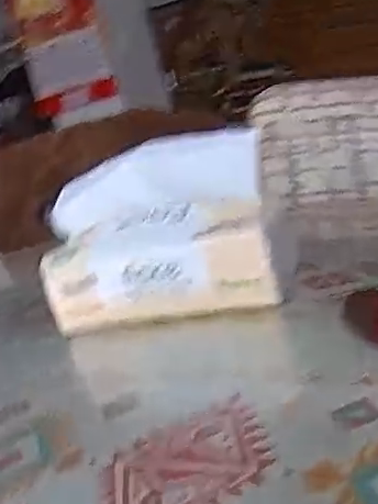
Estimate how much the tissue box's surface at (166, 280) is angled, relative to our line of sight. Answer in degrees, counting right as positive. -18
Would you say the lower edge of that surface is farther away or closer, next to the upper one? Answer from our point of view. Farther away.
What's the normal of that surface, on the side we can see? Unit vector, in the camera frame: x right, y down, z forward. [-0.28, 0.26, -0.93]
